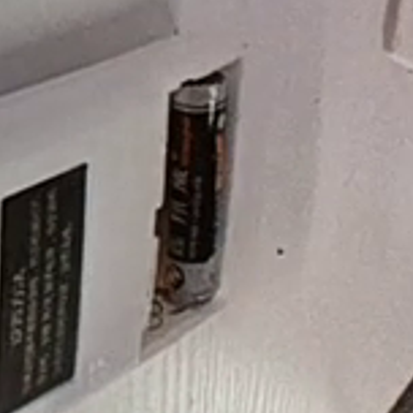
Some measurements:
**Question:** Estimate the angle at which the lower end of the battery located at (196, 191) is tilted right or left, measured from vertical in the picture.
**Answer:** 3 deg left

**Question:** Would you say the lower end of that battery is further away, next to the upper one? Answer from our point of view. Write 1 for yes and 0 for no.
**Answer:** 1

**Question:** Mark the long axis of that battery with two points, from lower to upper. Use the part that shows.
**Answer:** (187, 308) and (200, 75)

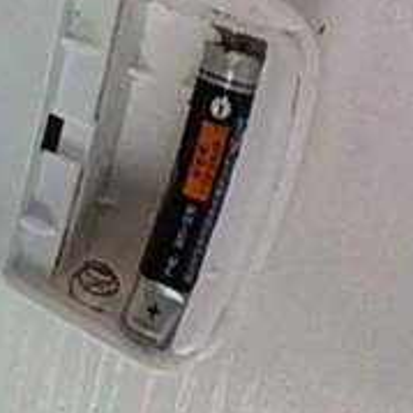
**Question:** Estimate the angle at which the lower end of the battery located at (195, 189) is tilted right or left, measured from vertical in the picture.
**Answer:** 17 deg left

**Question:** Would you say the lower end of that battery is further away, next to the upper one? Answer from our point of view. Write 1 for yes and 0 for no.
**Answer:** 1

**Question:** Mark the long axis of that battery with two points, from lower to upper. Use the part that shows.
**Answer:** (143, 343) and (237, 33)

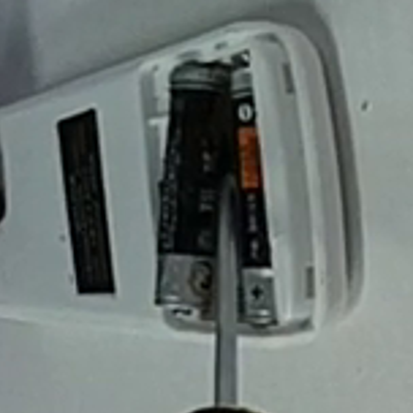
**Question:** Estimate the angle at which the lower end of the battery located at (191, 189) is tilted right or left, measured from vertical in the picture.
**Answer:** 5 deg left

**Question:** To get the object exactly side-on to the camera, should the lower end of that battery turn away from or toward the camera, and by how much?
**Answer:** Turn it 5 deg toward the camera

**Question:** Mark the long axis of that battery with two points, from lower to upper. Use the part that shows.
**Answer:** (181, 317) and (202, 62)

